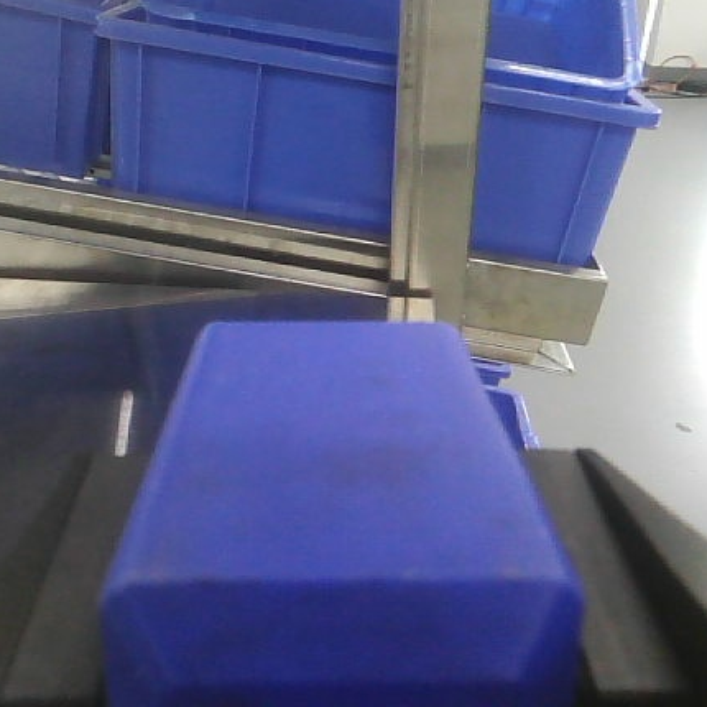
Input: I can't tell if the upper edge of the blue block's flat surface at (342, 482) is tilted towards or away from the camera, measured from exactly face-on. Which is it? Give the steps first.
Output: Normal (right, down, forward): x=-0.01, y=-0.89, z=-0.46
Result: away
